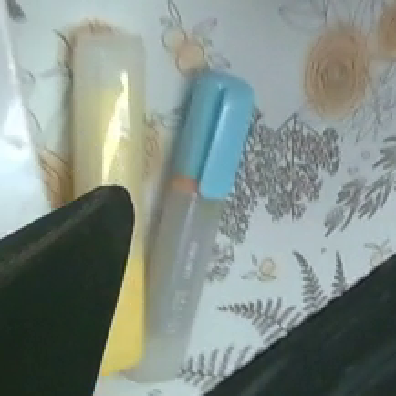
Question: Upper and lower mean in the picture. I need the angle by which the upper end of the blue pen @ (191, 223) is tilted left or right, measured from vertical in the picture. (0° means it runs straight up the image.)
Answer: right by 14°

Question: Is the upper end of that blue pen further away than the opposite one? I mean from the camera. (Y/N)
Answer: N

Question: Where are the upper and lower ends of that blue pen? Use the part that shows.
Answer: (229, 74) and (150, 383)

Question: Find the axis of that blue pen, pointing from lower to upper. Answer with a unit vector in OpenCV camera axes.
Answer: (0.24, -0.96, -0.14)

